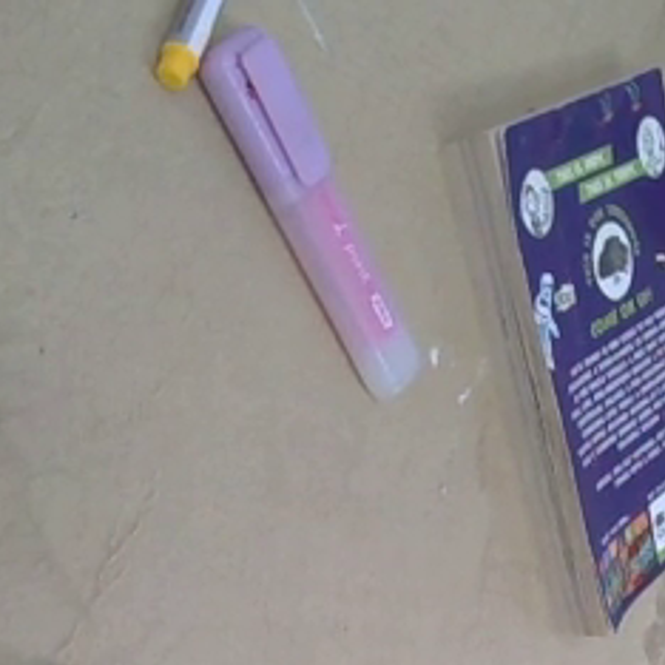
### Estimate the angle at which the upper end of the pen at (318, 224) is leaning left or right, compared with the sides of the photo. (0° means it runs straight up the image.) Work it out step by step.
Ends: upper (228, 36); lower (399, 393)
Result: 26 deg left

